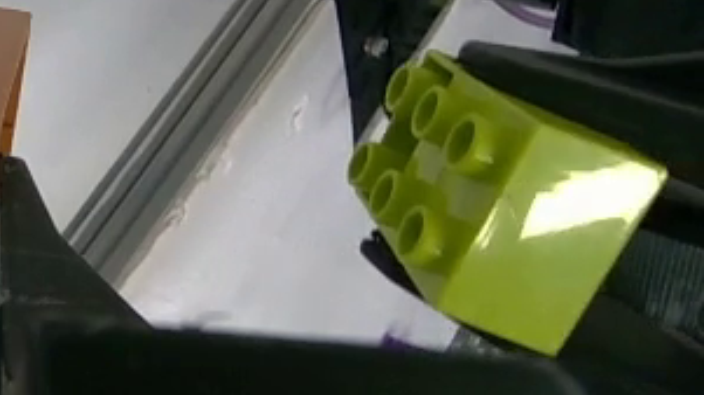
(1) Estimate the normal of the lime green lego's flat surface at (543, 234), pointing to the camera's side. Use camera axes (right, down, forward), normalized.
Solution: [0.19, 0.41, -0.89]
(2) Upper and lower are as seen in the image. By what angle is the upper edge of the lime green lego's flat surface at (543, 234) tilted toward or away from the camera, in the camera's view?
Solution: toward by 28°
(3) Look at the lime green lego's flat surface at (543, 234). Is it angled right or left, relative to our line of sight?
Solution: right
